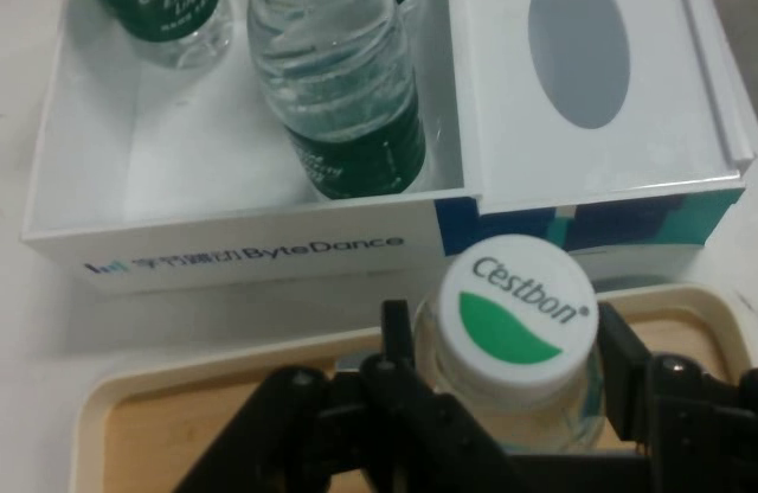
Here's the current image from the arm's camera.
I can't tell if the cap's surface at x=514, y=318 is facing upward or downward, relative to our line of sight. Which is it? Up
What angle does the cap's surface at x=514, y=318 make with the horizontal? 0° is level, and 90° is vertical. 14 degrees
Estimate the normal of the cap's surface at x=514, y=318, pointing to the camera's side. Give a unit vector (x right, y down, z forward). (-0.08, -0.54, -0.84)
